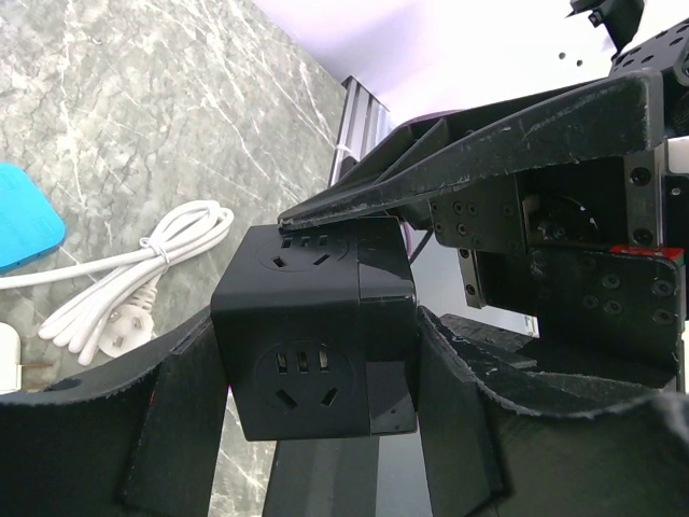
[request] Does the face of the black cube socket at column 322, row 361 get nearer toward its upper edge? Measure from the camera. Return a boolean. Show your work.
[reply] Normal (right, down, forward): [-0.02, 0.37, -0.93]
Result: true
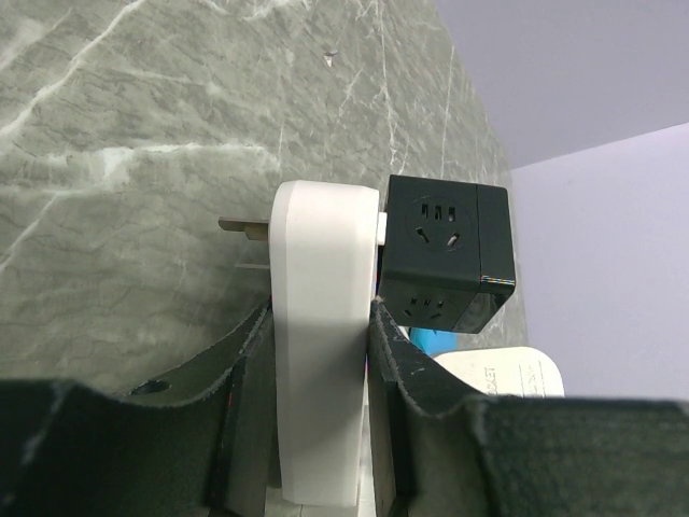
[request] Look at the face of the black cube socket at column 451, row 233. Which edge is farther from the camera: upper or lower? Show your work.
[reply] Normal (right, down, forward): [0.03, -0.52, -0.85]
Result: the upper edge
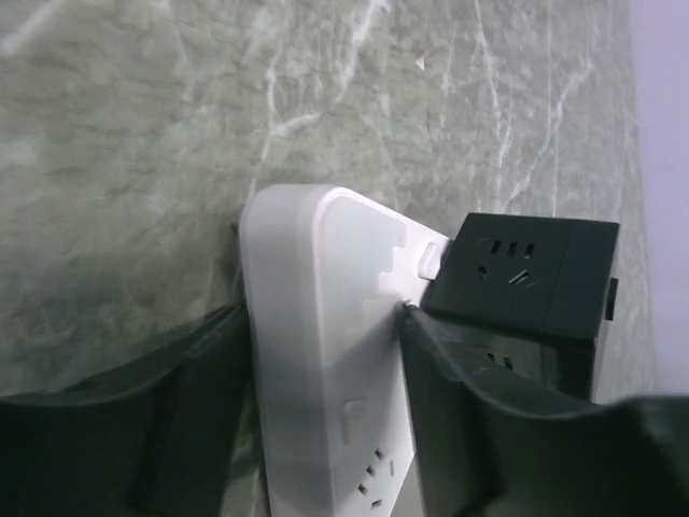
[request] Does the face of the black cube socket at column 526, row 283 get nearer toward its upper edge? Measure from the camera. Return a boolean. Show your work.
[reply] Normal (right, down, forward): [-0.36, -0.66, -0.65]
Result: false
